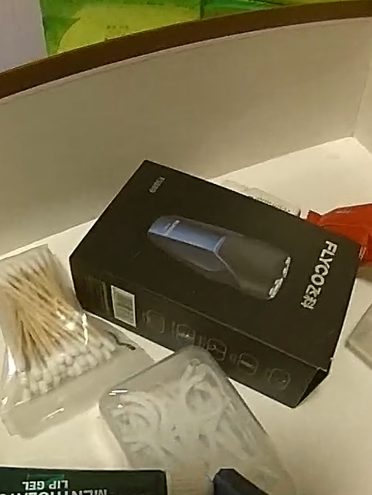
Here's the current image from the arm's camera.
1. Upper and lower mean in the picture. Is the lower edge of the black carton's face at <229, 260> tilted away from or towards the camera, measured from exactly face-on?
Towards the camera
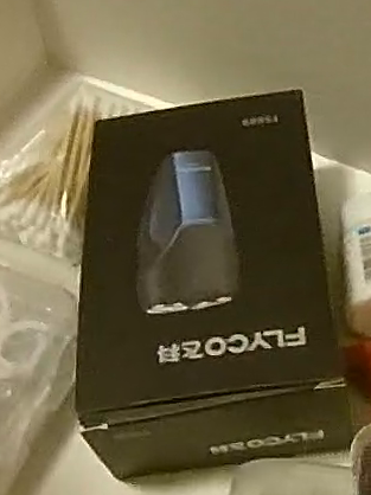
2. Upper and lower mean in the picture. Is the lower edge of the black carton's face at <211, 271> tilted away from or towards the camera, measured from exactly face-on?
Towards the camera
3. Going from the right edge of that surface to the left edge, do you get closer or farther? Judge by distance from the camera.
Farther
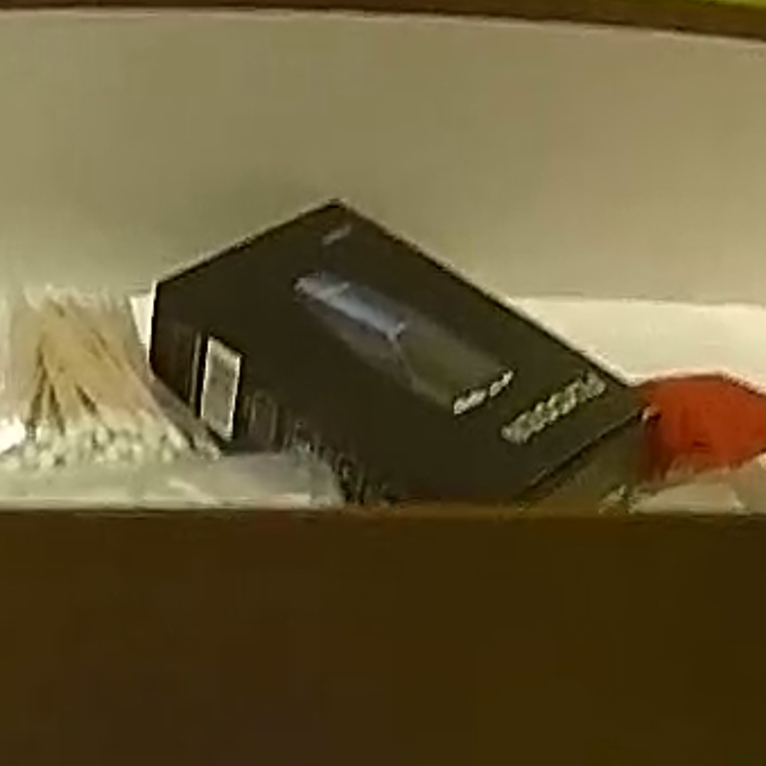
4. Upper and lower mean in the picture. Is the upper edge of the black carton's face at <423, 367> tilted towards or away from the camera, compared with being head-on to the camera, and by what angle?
54° away from the camera
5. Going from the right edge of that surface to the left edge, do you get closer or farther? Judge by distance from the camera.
Closer
